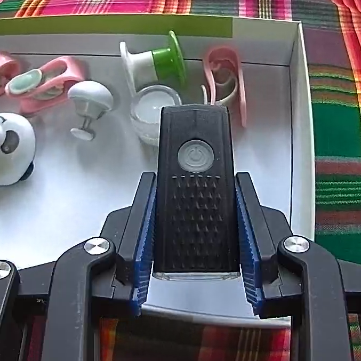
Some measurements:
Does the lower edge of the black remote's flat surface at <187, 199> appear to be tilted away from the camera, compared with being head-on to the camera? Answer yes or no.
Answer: no
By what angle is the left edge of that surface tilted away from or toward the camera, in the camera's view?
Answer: 4° away
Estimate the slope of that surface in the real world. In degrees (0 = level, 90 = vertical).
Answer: 1°
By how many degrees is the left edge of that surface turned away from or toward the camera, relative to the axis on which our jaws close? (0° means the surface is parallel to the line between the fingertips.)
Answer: 4° away
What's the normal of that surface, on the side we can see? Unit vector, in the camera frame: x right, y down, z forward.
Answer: [-0.09, -0.40, -0.91]
